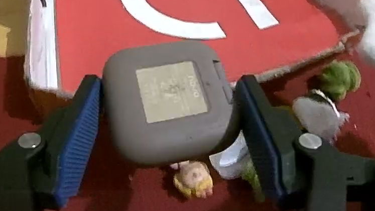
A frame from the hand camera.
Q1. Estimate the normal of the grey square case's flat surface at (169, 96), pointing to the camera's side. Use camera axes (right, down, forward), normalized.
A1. [0.17, -0.38, -0.91]

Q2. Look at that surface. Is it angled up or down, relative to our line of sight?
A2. up

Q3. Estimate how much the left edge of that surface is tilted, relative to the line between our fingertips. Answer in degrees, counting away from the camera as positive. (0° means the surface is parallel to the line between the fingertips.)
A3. -6

